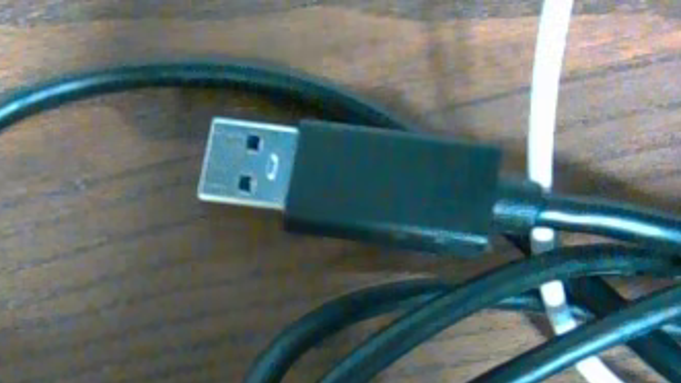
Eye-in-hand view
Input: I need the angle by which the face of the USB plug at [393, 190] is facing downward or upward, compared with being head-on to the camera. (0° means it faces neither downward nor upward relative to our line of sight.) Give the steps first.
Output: Normal (right, down, forward): (0.08, -0.27, -0.96)
Result: Up by 16°
